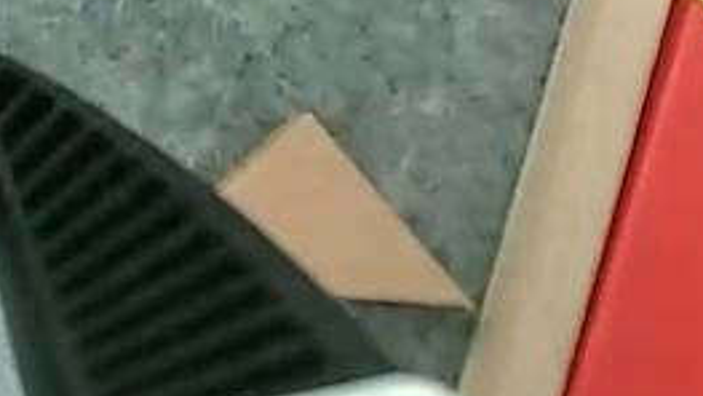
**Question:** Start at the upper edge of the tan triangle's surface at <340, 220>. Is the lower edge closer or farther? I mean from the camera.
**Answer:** Farther.

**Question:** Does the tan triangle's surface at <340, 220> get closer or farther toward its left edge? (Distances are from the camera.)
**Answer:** Closer.

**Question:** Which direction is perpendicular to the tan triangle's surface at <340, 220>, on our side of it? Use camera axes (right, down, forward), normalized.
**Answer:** [0.35, 0.21, -0.92]

